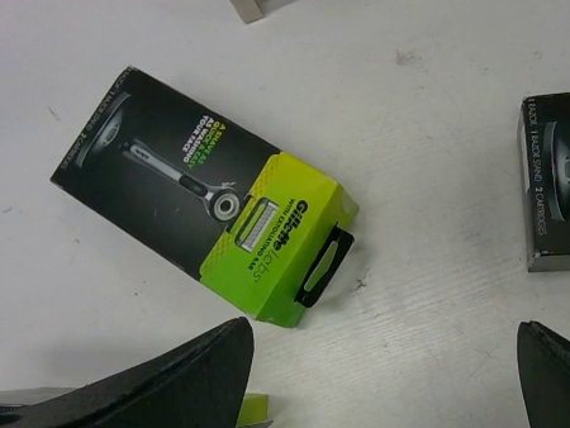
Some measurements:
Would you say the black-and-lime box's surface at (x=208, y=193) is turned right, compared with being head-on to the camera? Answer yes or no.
no
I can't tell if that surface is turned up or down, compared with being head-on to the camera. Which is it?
up
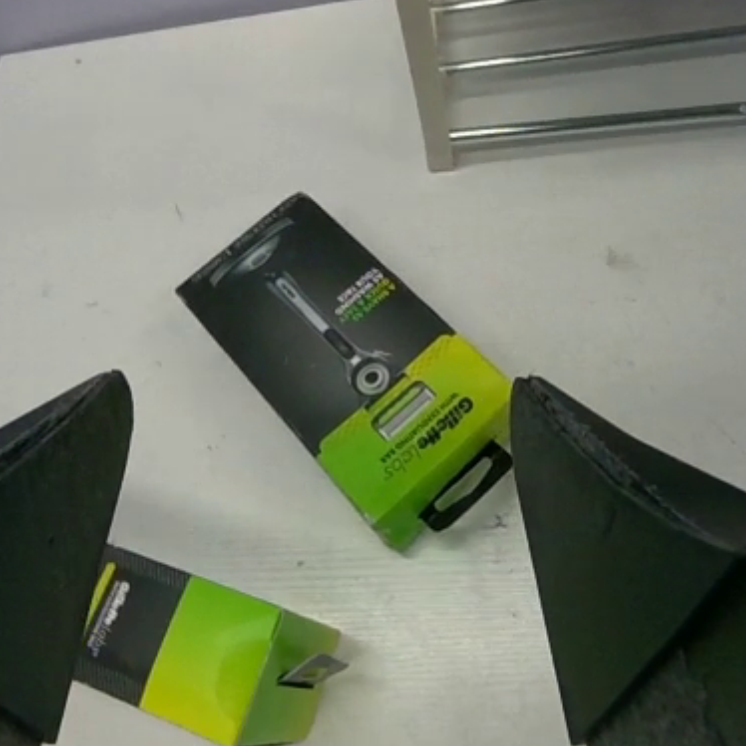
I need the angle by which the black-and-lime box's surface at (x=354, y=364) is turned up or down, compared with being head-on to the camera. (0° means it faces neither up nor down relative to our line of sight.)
up by 23 degrees
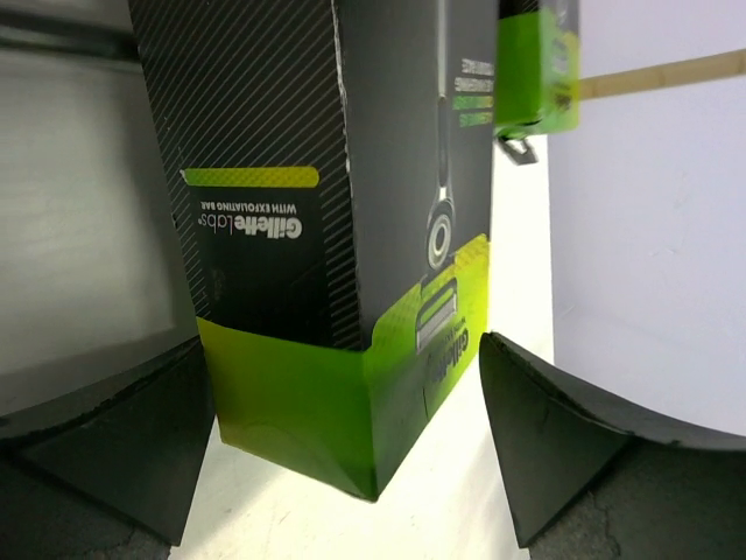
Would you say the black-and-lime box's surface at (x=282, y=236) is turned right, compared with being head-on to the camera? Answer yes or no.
no
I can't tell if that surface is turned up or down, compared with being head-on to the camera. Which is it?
down
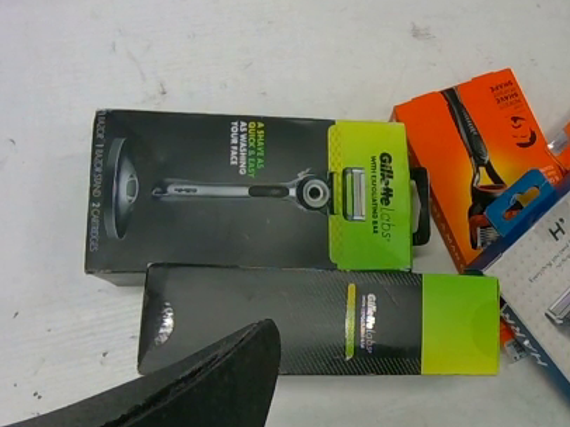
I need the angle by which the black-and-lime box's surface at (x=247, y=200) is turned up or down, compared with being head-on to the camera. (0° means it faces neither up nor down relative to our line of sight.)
up by 17 degrees
